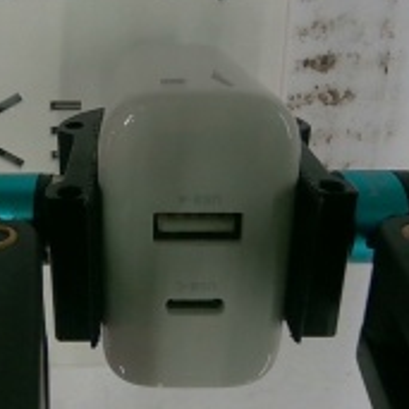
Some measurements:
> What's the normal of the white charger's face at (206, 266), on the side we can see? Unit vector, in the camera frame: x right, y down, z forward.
x=0.16, y=0.41, z=-0.90
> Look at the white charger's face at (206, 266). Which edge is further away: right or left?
the right edge
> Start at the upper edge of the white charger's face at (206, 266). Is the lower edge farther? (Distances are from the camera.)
yes
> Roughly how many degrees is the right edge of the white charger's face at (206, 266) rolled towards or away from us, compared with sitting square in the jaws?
away from us by 1 degree
